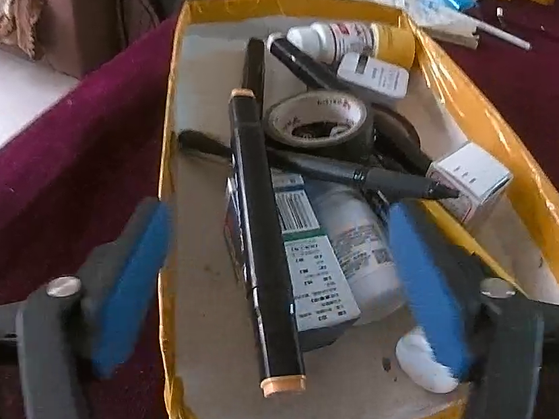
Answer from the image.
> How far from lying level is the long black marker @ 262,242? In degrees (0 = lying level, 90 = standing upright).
1 deg
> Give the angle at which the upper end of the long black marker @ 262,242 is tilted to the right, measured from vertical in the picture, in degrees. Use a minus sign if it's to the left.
-8
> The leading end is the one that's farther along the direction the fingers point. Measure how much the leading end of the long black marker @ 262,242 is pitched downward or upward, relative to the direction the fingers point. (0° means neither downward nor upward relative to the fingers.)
up by 23 deg
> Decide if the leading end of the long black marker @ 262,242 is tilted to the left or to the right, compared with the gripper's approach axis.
left
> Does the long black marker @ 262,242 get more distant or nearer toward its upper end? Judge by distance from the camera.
more distant
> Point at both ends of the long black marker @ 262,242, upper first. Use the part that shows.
241,88 and 286,394
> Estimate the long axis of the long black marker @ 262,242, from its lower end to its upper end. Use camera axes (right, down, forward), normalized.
x=-0.15, y=-0.81, z=0.57
